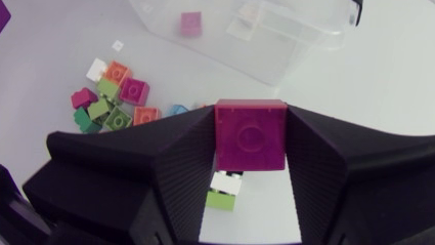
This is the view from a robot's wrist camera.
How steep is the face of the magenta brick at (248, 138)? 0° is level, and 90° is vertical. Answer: 33°
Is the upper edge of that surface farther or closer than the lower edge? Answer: closer
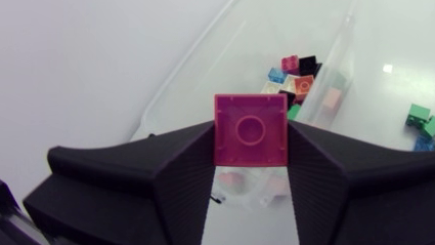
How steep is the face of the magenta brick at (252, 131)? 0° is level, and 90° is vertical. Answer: 31°
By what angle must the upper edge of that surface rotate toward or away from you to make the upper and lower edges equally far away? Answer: 0°
